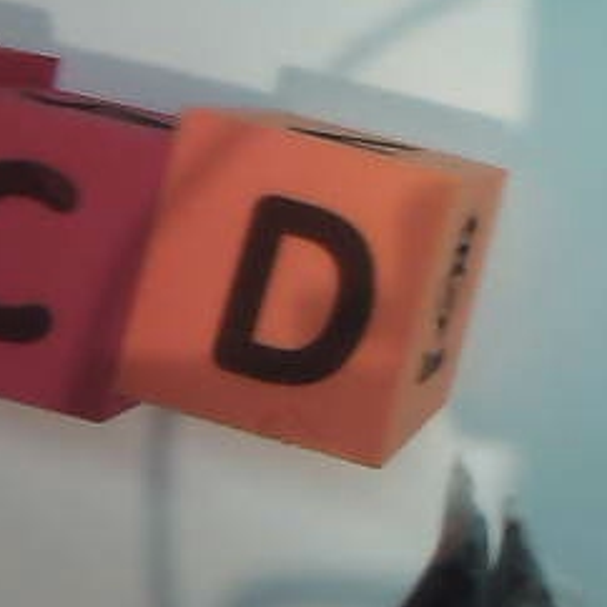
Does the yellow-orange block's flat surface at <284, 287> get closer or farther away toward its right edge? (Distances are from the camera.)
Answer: closer
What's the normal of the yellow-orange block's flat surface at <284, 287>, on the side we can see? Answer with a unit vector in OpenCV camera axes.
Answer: x=-0.32, y=0.14, z=-0.94
